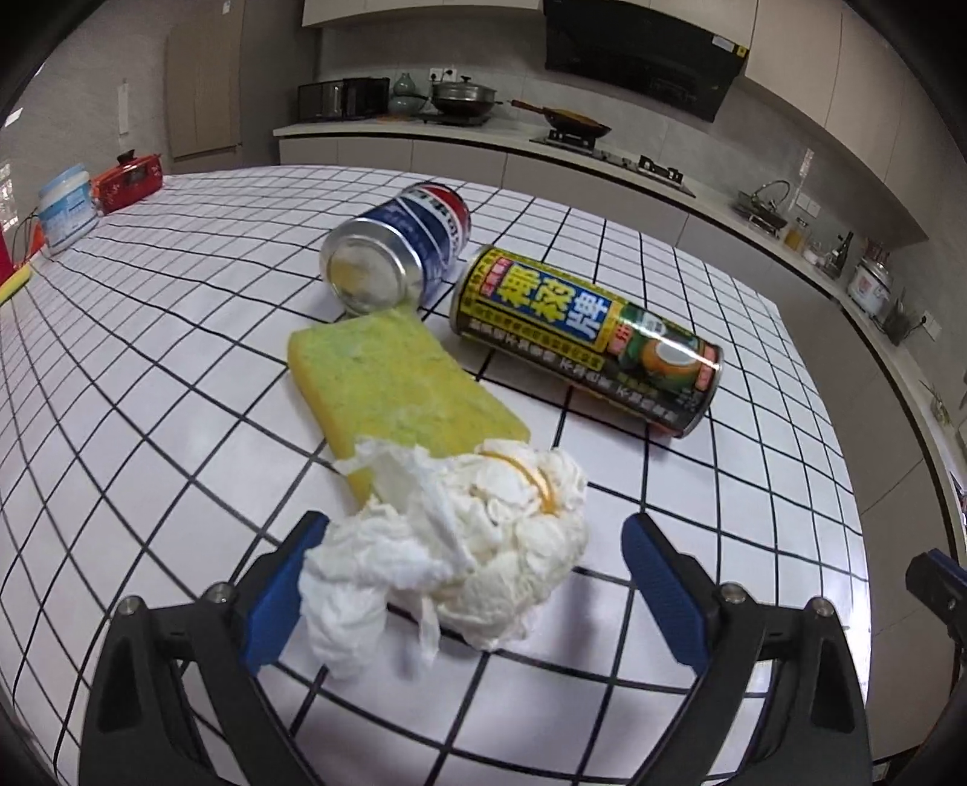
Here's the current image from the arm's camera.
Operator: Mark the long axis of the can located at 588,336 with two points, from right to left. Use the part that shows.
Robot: 710,404 and 460,279
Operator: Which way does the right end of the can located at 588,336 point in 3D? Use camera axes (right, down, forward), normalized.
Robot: x=0.87, y=0.45, z=-0.20
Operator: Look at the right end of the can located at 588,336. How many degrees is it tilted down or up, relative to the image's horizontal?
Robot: 27° down
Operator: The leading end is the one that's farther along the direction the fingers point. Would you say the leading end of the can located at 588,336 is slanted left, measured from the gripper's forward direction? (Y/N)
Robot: Y
